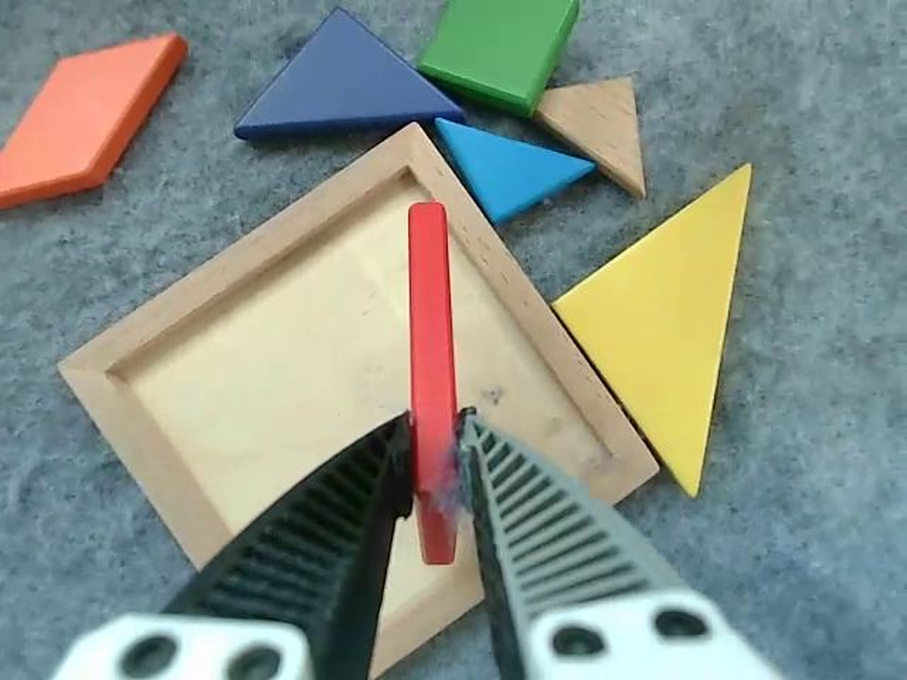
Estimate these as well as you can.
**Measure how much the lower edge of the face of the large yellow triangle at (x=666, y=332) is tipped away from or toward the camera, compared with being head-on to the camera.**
1° toward the camera

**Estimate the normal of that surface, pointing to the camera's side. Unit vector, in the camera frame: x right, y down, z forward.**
[0.01, 0.00, -1.00]

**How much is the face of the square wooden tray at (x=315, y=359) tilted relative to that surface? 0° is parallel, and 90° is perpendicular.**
2°

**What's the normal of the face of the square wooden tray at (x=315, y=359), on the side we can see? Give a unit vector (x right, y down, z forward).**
[0.04, -0.01, -1.00]

